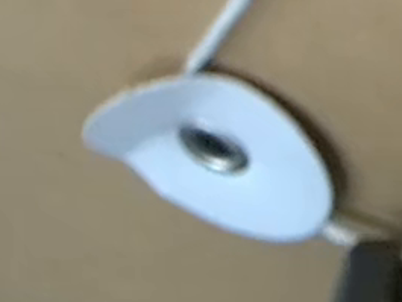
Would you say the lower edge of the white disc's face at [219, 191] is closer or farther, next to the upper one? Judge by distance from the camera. farther
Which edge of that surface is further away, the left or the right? left
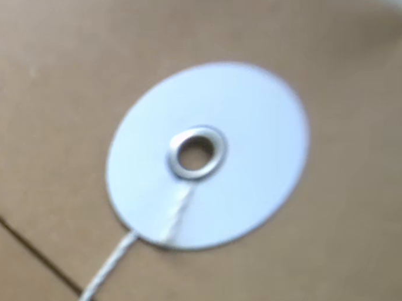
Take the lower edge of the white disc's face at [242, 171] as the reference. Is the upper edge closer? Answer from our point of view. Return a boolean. false
